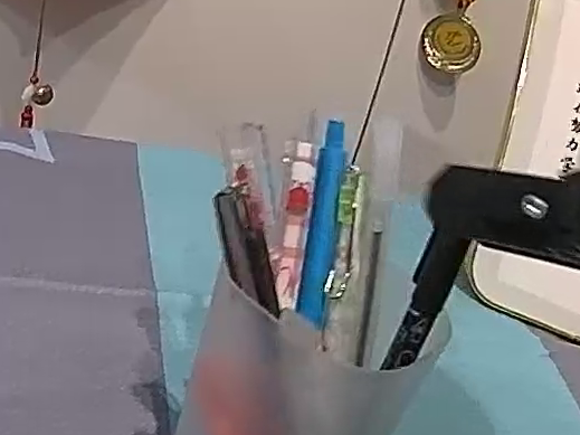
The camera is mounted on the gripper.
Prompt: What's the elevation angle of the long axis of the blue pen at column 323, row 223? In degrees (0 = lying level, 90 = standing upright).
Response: 62 degrees

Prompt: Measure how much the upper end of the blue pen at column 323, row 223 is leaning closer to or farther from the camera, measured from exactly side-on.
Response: 2 degrees farther

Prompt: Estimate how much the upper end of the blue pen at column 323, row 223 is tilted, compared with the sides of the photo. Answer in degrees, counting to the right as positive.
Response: 8

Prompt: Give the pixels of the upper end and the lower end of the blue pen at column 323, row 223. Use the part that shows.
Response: column 337, row 119 and column 306, row 326

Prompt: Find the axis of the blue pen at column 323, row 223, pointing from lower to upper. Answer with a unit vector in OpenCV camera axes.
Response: x=0.15, y=-0.99, z=0.03

